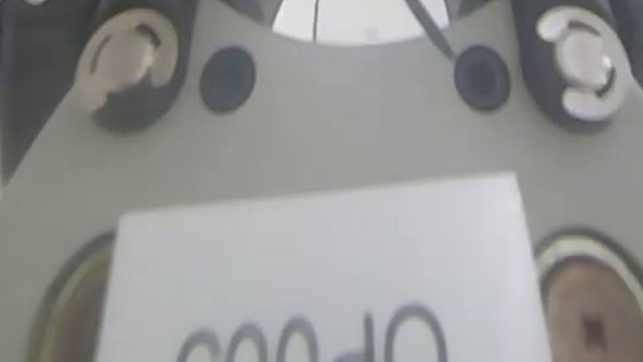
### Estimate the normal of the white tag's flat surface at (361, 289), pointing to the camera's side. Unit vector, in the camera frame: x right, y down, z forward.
(-0.07, -0.28, -0.96)

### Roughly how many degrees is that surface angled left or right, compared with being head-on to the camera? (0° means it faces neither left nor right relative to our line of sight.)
left by 1 degree

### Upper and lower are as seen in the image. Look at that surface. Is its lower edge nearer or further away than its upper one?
nearer

